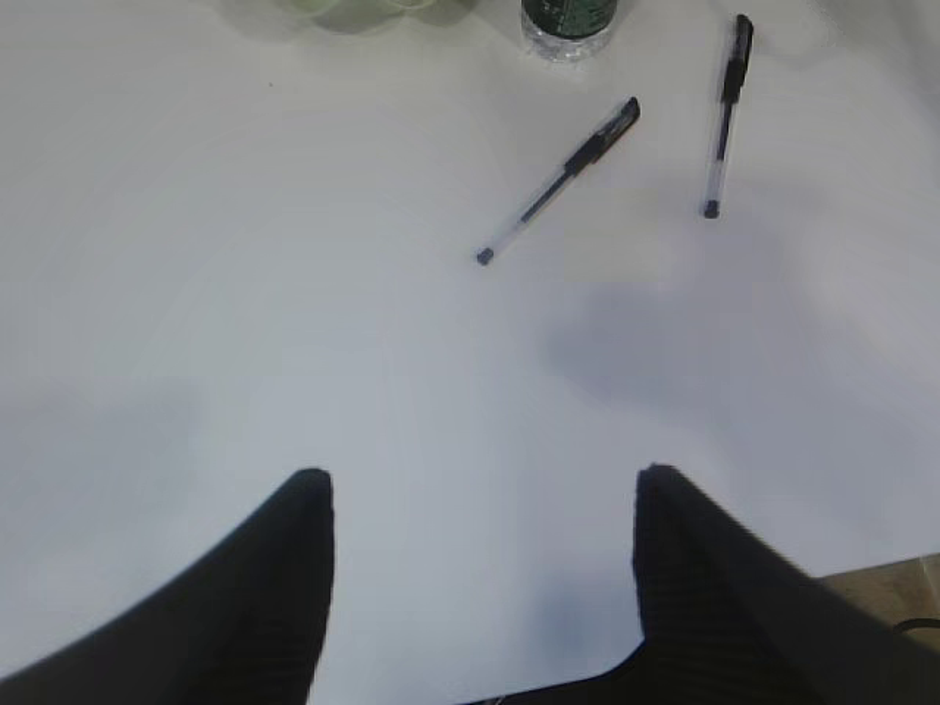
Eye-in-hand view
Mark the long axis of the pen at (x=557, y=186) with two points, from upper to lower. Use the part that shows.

(x=639, y=102) and (x=480, y=264)

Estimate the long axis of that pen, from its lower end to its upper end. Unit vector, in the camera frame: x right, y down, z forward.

[0.68, -0.72, 0.16]

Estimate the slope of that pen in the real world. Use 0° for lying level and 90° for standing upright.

4 deg

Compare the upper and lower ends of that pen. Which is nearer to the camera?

The lower end

